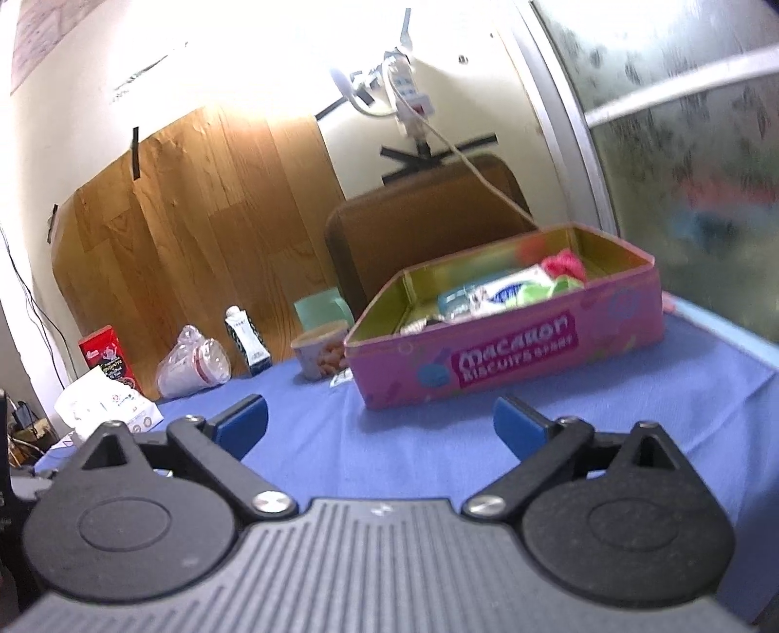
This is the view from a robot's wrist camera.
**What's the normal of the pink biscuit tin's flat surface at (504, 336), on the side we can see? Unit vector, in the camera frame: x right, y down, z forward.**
(-0.20, 0.39, -0.90)

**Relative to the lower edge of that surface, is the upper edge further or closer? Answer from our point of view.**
closer

